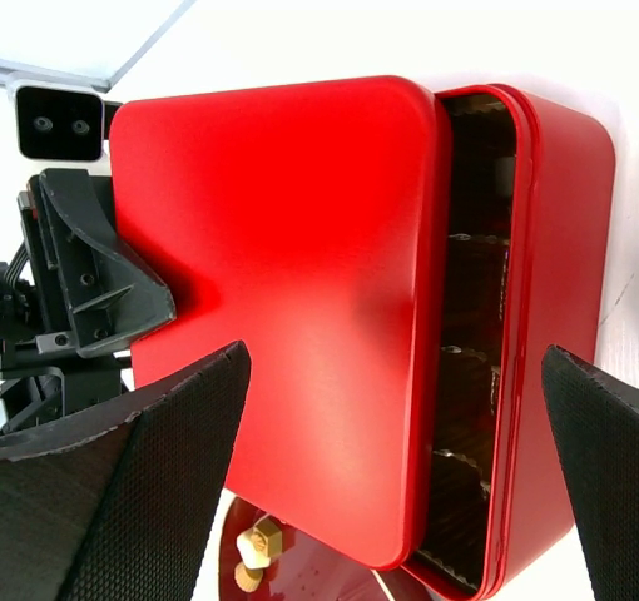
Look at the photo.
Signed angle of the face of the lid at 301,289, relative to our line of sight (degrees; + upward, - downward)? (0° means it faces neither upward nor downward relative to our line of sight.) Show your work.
Normal (right, down, forward): (-0.66, 0.16, -0.73)
Result: -12

